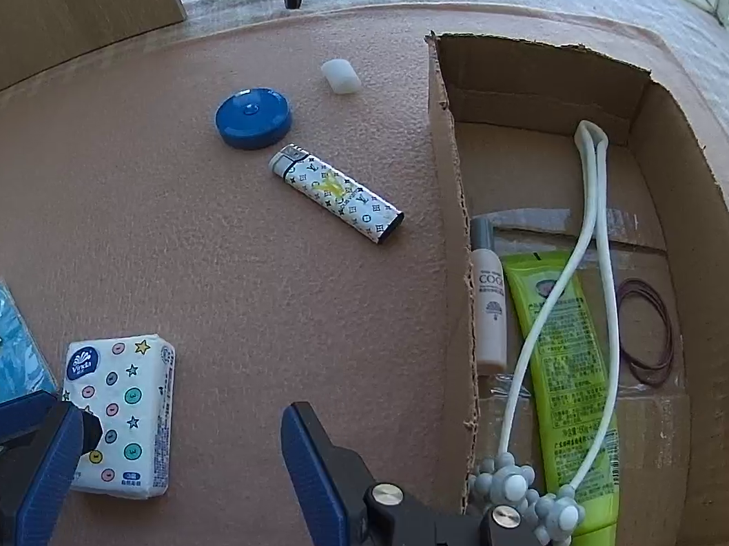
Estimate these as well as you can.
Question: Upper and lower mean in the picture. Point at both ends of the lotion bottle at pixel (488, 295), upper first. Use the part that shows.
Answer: (478, 217) and (492, 374)

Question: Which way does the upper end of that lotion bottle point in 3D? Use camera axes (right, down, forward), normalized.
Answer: (0.04, -0.85, 0.52)

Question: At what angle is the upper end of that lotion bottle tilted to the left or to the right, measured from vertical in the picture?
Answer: Left by 5 degrees

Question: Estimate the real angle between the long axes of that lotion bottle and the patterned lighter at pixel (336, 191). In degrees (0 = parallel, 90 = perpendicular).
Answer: 51 degrees

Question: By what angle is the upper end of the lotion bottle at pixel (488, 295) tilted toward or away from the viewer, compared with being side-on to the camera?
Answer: Away by 29 degrees

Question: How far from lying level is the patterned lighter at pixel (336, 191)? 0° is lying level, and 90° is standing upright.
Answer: 0 degrees

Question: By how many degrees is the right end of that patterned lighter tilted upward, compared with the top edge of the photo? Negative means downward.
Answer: -34

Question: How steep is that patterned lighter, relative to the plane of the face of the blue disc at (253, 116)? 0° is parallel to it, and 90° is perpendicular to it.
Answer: 3 degrees

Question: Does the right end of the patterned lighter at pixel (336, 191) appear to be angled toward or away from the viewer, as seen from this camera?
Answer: Toward

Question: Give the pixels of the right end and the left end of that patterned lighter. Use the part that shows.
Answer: (393, 232) and (276, 153)

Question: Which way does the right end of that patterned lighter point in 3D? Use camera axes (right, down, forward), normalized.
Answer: (0.75, 0.59, -0.30)

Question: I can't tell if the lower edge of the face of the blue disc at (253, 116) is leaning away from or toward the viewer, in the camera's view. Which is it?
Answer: Toward

